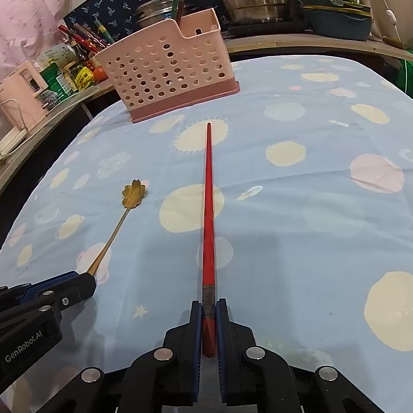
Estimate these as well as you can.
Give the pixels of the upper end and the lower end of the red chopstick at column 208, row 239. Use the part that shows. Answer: column 208, row 122 and column 208, row 356
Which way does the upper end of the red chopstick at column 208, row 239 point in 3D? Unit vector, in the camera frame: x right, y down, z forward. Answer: x=0.01, y=-0.71, z=0.71
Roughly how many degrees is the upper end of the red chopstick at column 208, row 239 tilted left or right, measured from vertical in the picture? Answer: 0 deg
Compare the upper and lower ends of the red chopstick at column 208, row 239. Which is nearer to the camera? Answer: the lower end
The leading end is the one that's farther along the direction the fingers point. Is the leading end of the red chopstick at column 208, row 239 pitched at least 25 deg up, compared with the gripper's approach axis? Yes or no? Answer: yes
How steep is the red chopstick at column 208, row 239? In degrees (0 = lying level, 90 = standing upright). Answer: 1 deg
